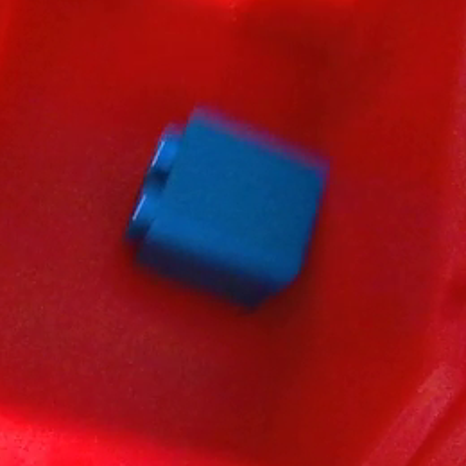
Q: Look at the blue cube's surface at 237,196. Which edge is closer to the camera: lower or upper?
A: Lower
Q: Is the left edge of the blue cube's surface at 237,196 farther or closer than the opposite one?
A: Closer
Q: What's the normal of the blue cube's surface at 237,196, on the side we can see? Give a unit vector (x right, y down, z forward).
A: [0.30, -0.35, -0.89]
